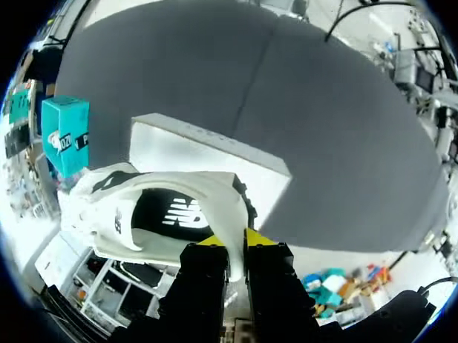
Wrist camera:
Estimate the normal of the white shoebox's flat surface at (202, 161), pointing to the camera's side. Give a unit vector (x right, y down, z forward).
[-0.15, 0.43, -0.89]
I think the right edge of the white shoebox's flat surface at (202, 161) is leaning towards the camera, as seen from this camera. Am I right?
Yes
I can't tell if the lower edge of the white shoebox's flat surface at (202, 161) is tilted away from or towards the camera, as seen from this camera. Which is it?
Away from the camera
